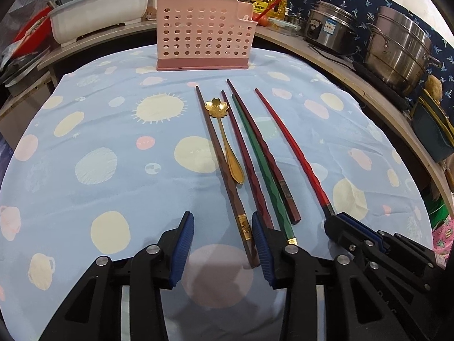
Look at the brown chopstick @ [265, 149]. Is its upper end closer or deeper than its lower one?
deeper
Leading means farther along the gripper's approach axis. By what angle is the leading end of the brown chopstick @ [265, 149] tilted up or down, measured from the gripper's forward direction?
up by 38°
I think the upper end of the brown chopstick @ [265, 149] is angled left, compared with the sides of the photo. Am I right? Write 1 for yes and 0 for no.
1
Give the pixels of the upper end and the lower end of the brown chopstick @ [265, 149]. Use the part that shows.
[227, 79] and [297, 223]
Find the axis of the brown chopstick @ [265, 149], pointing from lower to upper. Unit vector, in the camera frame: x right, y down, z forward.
(-0.23, -0.79, 0.57)
